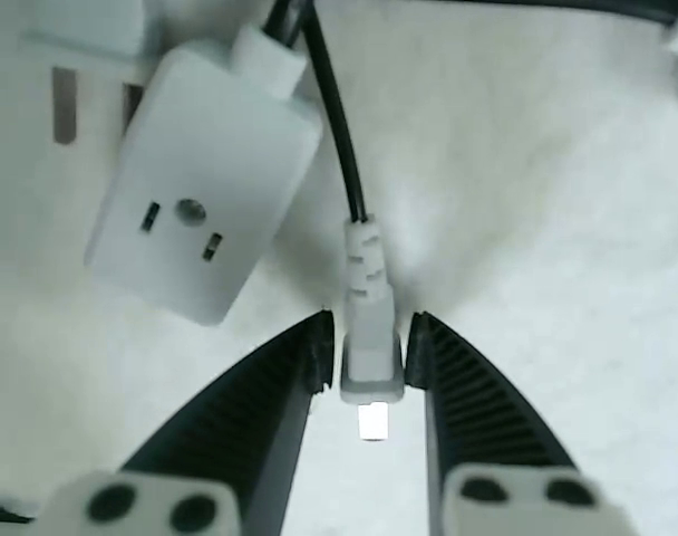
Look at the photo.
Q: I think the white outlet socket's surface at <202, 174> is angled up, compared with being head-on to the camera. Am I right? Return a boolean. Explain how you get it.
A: Normal (right, down, forward): [-0.10, 0.48, -0.87]
Result: False
